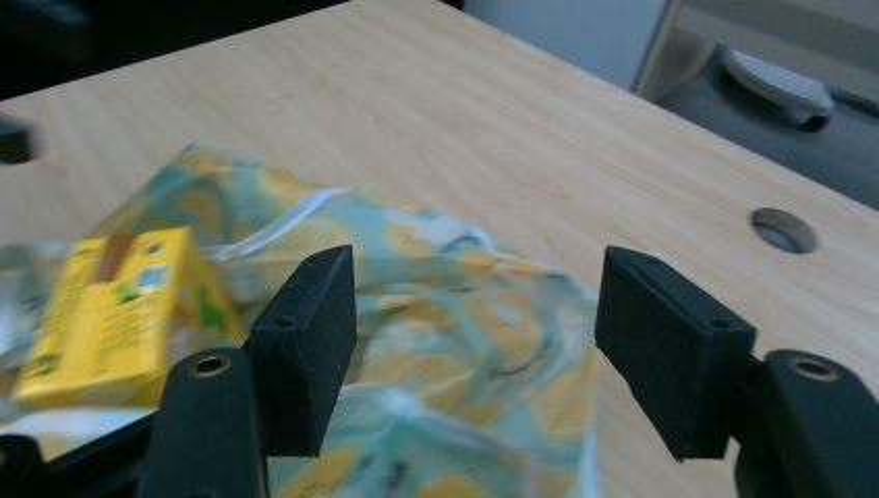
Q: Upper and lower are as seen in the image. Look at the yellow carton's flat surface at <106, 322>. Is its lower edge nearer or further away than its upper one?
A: Nearer.
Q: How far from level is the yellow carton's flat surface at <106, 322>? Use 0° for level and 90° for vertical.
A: 1°.
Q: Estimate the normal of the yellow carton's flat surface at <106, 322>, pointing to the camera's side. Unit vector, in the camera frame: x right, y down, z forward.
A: [0.04, -0.65, -0.76]
